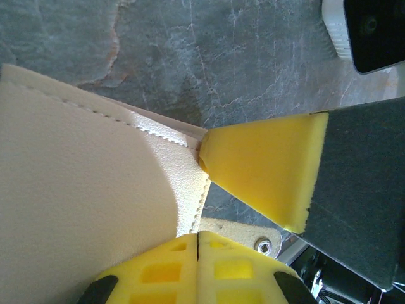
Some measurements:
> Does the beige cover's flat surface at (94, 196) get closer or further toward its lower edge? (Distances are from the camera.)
further
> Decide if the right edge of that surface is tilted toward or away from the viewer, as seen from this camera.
away
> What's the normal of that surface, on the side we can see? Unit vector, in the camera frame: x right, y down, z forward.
(0.65, 0.10, -0.75)
